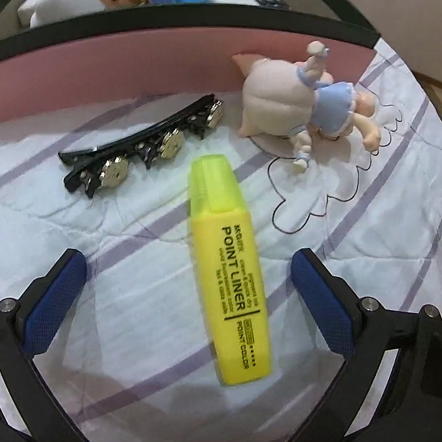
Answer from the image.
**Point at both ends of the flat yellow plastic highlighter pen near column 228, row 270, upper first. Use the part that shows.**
column 206, row 155 and column 247, row 383

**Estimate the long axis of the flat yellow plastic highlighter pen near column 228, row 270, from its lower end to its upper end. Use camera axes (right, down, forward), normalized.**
x=-0.19, y=-0.96, z=0.22

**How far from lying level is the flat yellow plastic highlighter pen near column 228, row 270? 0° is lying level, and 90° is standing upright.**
0°.

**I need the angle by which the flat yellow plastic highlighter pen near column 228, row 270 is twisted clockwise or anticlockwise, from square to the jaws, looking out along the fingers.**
Anticlockwise by 11°.

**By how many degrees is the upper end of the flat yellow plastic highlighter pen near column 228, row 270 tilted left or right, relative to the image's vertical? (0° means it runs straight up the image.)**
Left by 10°.

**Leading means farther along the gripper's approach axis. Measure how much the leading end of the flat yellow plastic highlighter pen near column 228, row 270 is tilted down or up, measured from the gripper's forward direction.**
Up by 51°.

